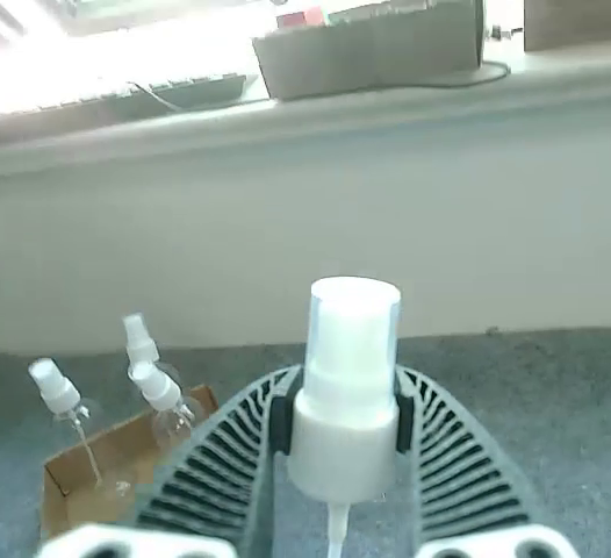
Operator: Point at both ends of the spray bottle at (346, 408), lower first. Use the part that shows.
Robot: (333, 557) and (357, 277)
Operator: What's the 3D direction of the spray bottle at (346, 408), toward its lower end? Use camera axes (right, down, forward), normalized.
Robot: x=-0.07, y=0.99, z=0.11
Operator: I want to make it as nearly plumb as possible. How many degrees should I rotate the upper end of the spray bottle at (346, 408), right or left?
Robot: Turn it 22 deg left.
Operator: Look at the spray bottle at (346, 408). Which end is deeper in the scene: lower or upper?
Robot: Lower.
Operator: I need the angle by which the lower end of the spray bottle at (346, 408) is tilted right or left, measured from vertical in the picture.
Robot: 5 deg left.
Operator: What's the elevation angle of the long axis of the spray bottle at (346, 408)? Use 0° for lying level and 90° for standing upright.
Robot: 60 deg.
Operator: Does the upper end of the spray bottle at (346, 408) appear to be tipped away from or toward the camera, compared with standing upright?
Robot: Away.
